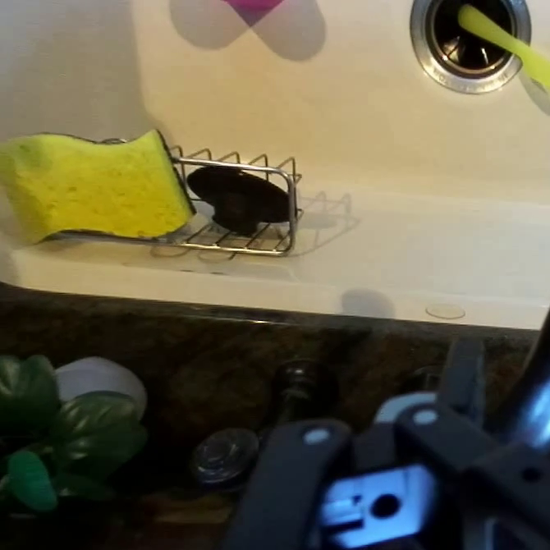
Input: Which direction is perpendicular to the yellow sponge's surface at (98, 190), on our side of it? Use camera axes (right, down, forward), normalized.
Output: x=-0.26, y=0.39, z=-0.89
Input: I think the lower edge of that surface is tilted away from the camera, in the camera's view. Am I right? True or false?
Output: True.
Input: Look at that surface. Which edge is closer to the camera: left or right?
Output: The right edge.
